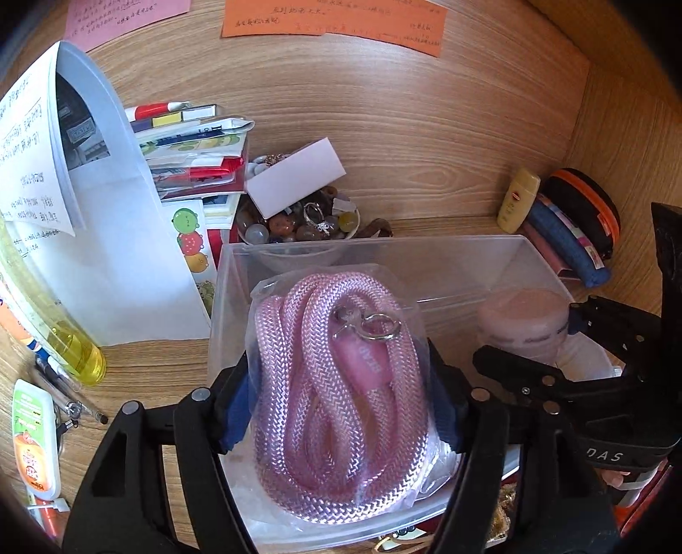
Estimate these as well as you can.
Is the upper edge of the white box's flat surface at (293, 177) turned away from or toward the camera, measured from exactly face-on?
Toward
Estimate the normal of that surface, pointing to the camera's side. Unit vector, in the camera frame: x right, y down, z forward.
[0.25, 0.51, -0.82]
